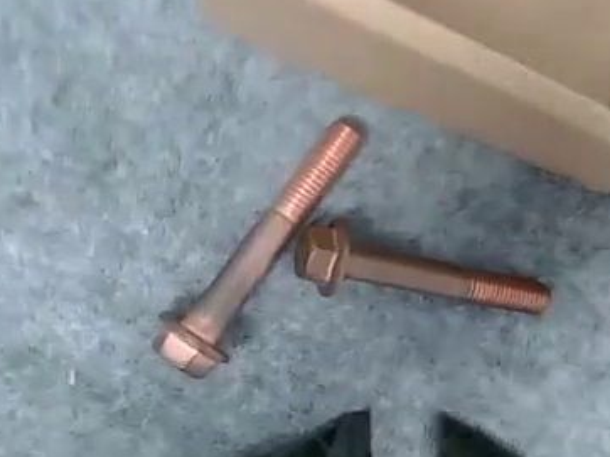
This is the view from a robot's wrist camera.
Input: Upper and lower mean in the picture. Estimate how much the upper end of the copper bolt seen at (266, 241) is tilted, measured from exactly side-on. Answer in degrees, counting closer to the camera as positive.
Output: -5
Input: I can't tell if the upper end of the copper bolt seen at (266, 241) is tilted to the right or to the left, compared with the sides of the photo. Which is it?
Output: right
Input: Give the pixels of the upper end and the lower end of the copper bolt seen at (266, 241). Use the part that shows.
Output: (357, 119) and (174, 365)
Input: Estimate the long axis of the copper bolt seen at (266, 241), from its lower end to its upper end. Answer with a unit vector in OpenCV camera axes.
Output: (0.59, -0.80, 0.12)
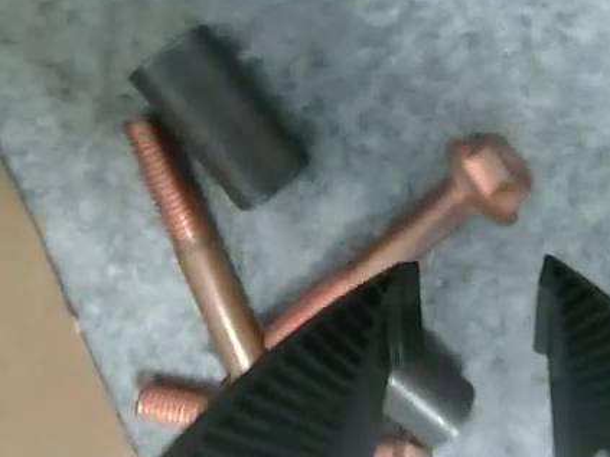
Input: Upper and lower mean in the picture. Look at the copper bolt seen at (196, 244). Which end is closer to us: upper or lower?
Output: the upper end
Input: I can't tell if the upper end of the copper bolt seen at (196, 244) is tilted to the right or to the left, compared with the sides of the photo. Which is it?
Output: left
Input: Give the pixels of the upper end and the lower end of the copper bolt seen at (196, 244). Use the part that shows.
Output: (140, 118) and (250, 368)
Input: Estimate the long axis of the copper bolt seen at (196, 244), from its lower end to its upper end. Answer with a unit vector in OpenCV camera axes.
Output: (-0.34, -0.89, -0.29)
